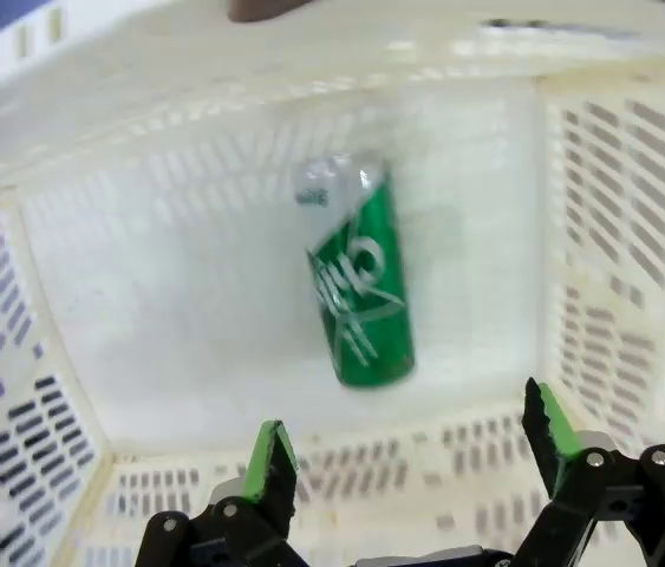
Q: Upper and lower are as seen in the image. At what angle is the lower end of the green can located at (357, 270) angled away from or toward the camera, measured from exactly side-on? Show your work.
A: Ends: lower (378, 385); upper (336, 155)
Axis, upper to lower (right, down, forward): (0.19, 0.92, 0.33)
Result: away by 20 degrees
